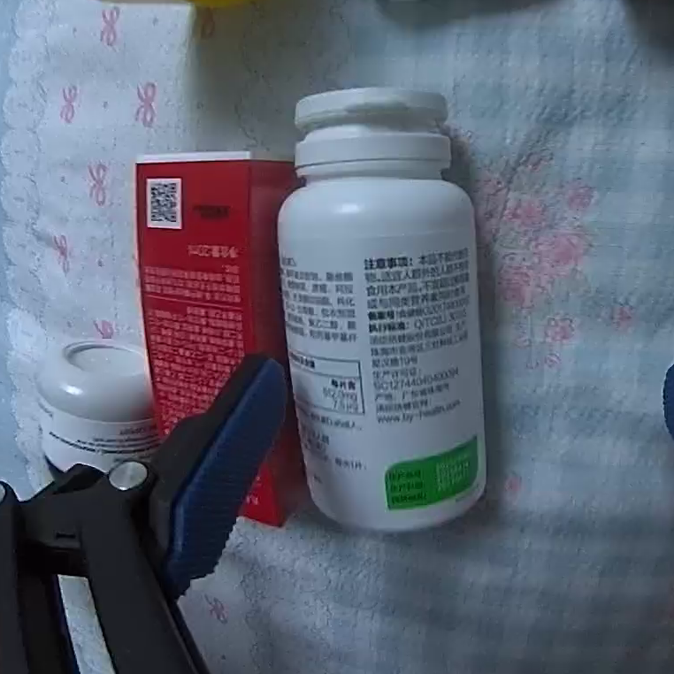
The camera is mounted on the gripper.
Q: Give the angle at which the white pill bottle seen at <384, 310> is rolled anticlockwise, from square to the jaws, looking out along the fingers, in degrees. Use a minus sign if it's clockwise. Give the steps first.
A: Ends: upper <378, 86>; lower <401, 532>
Axis, lower to upper (right, down, forward): x=-0.05, y=-0.98, z=-0.18
Fingers: x=0.22, y=-0.46, z=0.86
Result: 2
